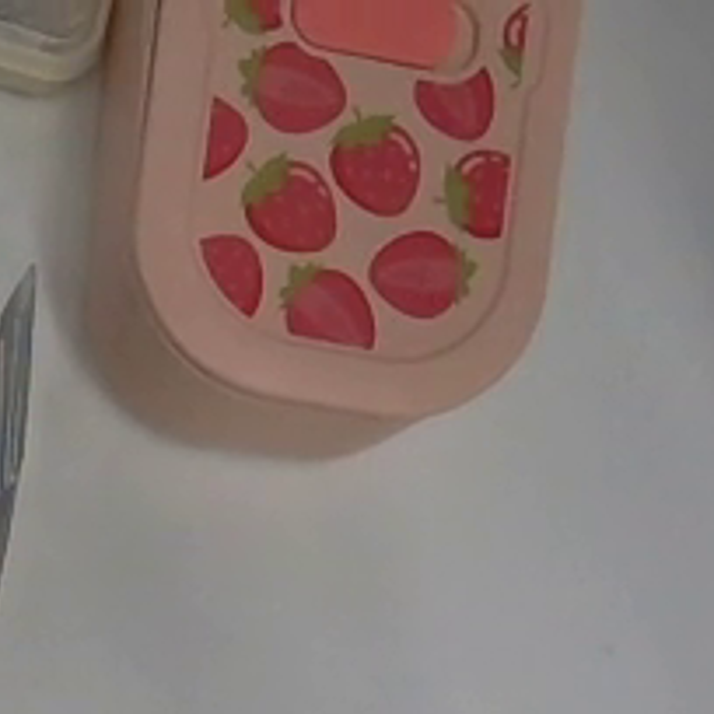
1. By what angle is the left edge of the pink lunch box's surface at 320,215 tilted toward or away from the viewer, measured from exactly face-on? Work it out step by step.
Normal (right, down, forward): x=0.41, y=-0.32, z=-0.86
Result: 24° toward
